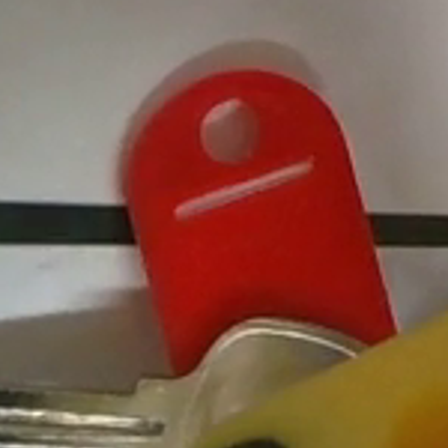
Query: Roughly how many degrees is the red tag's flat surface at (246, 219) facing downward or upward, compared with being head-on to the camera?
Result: 12 degrees down.
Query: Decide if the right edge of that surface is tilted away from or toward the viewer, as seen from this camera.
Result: Away.
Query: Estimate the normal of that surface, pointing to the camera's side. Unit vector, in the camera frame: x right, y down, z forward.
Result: x=0.43, y=0.19, z=-0.89
